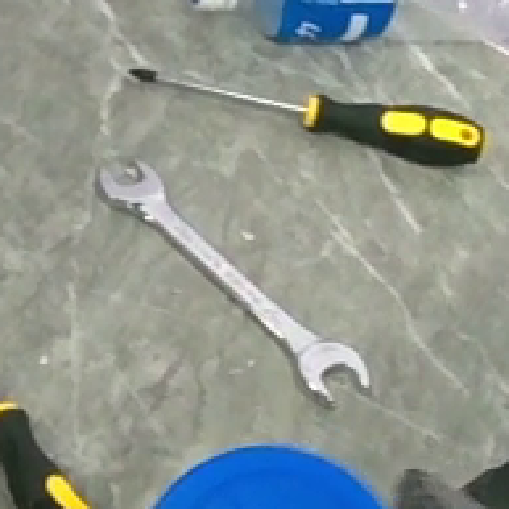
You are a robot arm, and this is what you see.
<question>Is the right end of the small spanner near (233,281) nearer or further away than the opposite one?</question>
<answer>nearer</answer>
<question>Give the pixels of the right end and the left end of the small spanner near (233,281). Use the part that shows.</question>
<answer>(359,398) and (106,164)</answer>
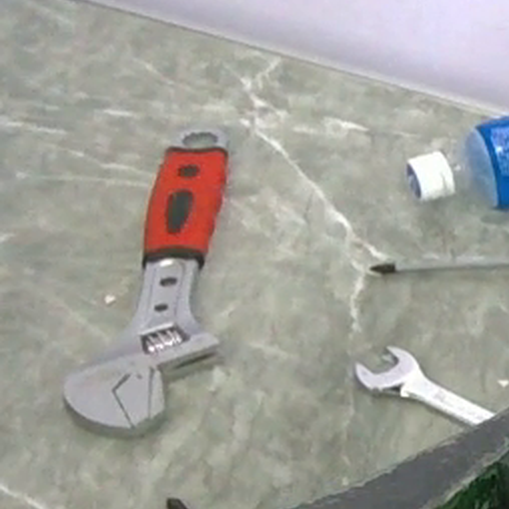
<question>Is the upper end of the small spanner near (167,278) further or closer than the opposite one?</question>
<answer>further</answer>
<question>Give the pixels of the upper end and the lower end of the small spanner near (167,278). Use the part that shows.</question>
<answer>(208,127) and (124,436)</answer>
